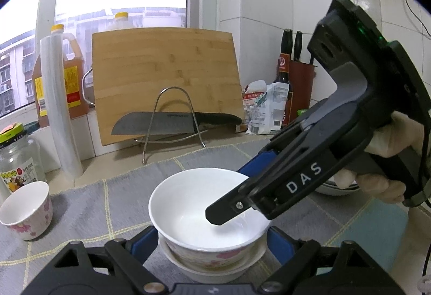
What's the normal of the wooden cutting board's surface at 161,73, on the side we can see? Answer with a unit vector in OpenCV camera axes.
(0.51, 0.04, -0.86)
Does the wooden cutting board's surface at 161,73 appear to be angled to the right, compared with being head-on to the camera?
Yes
